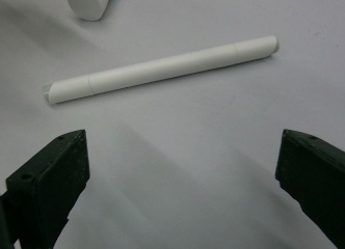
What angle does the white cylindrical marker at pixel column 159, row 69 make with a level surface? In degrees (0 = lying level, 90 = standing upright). 1 deg.
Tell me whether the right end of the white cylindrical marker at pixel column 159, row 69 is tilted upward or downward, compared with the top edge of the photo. Upward.
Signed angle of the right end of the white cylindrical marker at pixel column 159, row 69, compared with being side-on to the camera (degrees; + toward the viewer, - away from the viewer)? -7
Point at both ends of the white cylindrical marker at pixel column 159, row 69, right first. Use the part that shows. column 278, row 44 and column 44, row 95
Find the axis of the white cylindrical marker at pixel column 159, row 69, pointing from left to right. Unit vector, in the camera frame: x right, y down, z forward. [0.97, -0.22, 0.10]
